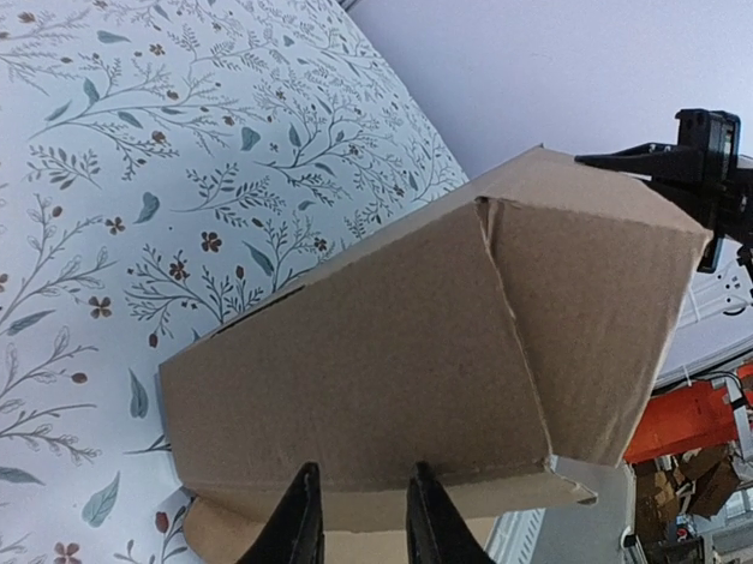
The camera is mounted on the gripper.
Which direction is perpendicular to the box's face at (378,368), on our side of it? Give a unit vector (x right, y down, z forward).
[-0.58, -0.04, -0.81]
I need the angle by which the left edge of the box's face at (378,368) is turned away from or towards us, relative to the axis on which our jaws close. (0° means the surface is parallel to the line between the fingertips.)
37 deg away
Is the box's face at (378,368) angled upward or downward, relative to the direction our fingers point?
up
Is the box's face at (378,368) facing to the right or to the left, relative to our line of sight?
left
